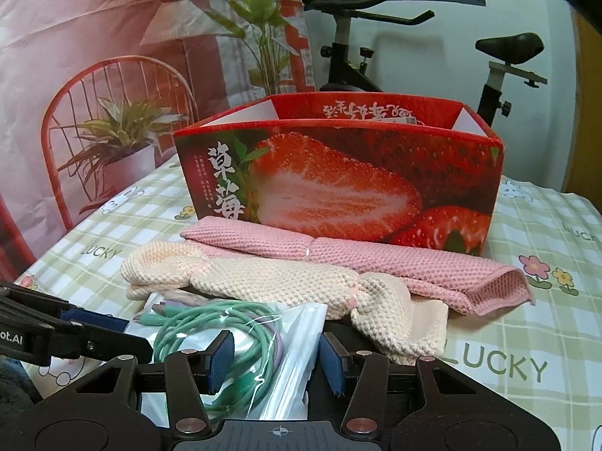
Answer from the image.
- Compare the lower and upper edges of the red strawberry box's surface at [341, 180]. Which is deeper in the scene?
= Lower.
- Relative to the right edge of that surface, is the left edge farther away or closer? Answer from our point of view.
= Farther away.
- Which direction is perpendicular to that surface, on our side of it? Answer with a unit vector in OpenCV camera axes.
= [-0.39, 0.51, -0.76]
